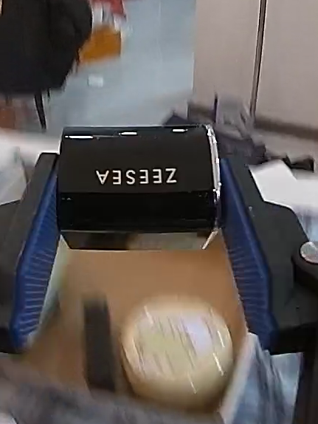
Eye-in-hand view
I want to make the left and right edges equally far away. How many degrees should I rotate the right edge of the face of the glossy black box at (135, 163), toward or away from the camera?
0 degrees
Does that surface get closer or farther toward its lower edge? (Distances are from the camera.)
closer
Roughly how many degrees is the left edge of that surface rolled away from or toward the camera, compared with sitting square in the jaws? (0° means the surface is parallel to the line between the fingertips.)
0 degrees
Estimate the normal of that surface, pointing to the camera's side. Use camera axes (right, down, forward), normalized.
(0.05, -0.38, -0.92)
